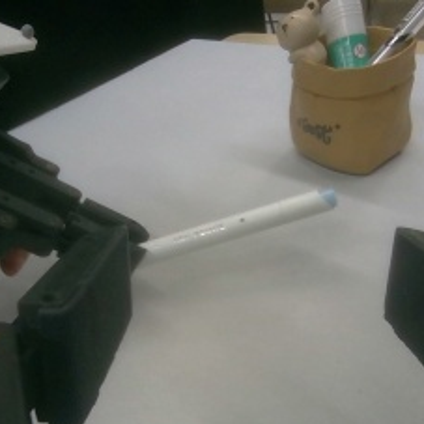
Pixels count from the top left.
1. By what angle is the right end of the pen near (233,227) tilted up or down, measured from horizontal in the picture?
17 degrees up
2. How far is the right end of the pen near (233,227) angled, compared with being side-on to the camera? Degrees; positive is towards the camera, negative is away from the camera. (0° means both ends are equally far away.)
0
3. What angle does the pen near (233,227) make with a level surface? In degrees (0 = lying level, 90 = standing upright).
2 degrees
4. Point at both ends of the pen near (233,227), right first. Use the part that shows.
(336,196) and (132,257)
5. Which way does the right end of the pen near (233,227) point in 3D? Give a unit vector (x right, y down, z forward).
[0.96, -0.29, -0.05]
